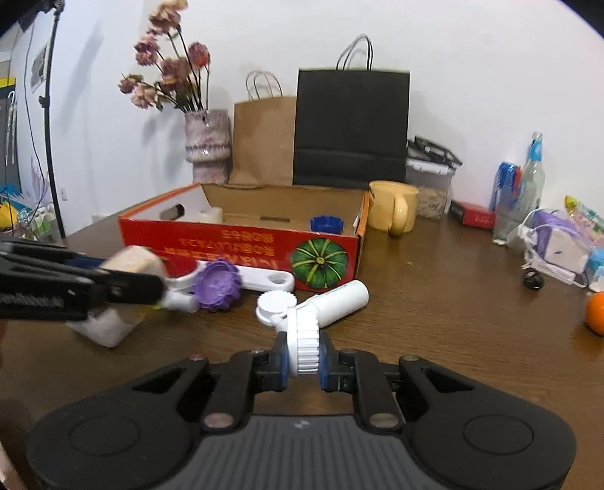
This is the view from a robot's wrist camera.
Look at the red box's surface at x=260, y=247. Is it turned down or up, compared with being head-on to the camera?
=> down
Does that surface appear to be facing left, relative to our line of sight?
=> yes
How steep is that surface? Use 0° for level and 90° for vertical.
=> 90°
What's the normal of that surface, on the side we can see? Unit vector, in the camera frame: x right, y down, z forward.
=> [-0.23, 0.39, -0.89]
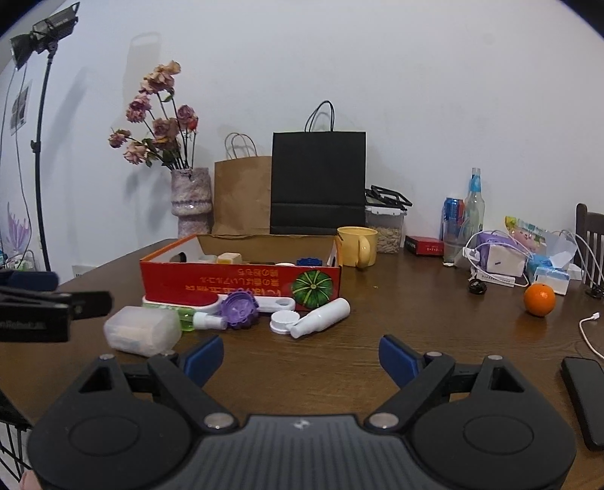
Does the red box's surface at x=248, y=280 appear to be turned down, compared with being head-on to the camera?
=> yes
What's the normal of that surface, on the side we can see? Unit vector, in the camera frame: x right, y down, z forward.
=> [-0.08, 0.22, -0.97]
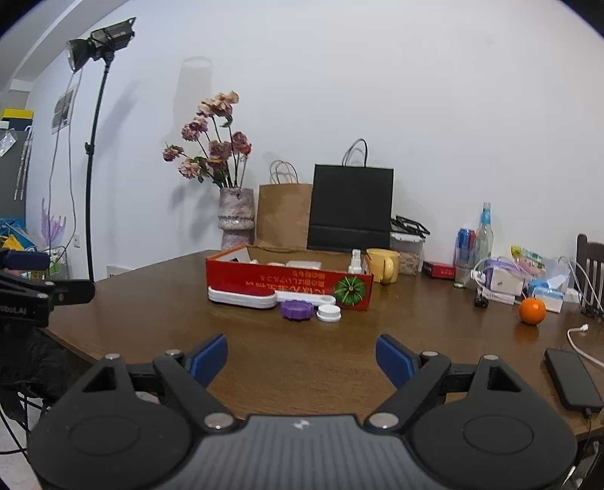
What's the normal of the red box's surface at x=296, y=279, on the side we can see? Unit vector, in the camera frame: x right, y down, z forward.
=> [-0.16, 0.13, -0.98]
